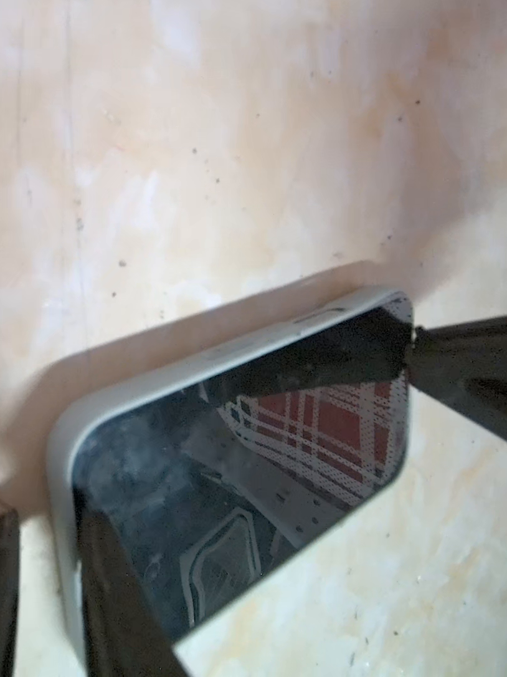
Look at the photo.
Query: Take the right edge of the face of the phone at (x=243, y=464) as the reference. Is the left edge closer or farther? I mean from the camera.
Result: Closer.
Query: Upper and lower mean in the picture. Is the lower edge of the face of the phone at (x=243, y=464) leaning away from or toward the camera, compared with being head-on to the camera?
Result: Away from the camera.
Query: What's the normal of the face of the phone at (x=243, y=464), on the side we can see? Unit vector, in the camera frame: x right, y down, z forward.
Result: [0.78, 0.17, -0.60]
